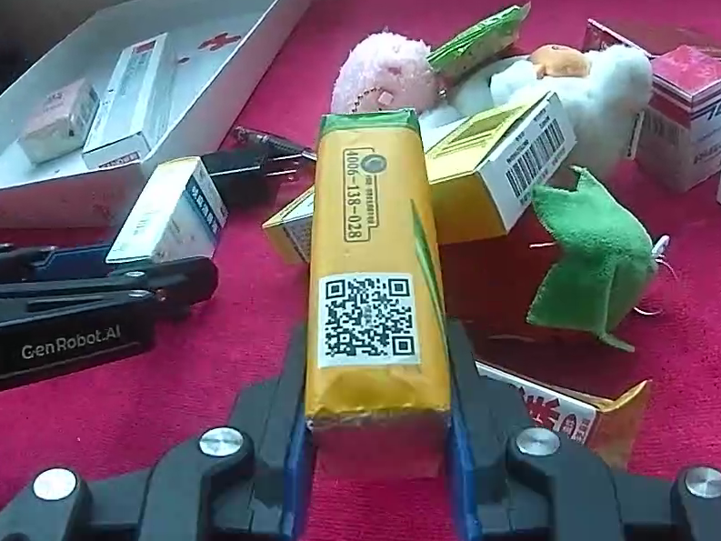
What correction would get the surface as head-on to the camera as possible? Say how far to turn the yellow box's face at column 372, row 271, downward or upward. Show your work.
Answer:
Normal (right, down, forward): [-0.07, -0.54, -0.84]
Result: turn it 33 degrees down
